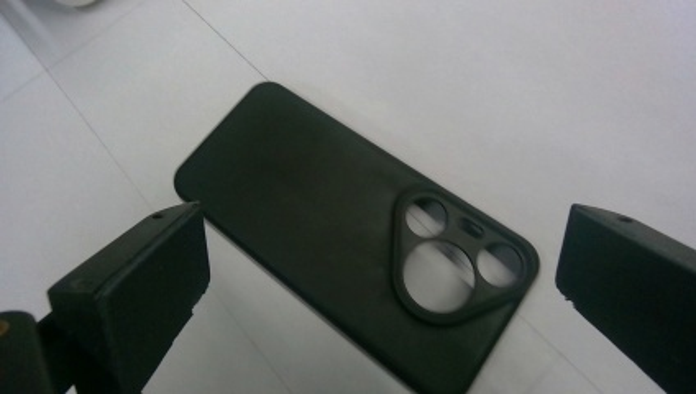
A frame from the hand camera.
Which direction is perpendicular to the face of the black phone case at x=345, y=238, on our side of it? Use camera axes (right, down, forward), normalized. (-0.09, -0.33, -0.94)
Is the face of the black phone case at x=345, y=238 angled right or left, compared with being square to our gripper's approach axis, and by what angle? 7 degrees left
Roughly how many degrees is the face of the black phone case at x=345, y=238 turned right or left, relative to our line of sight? 5 degrees left
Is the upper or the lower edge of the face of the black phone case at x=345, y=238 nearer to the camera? the lower edge
